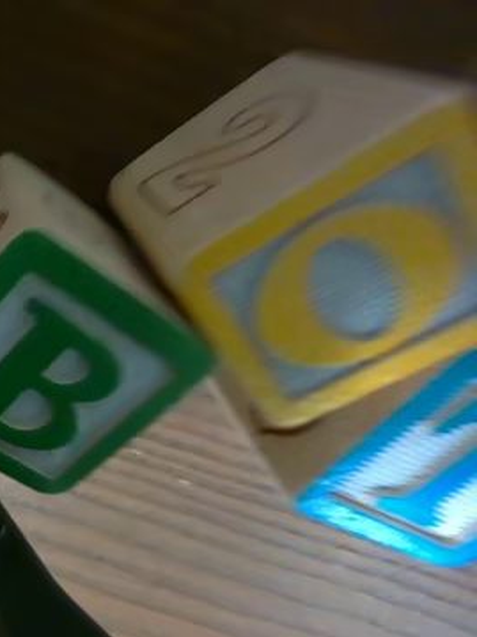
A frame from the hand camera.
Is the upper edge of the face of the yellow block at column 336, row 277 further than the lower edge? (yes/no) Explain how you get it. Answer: Normal (right, down, forward): x=0.33, y=0.45, z=-0.83
Result: No
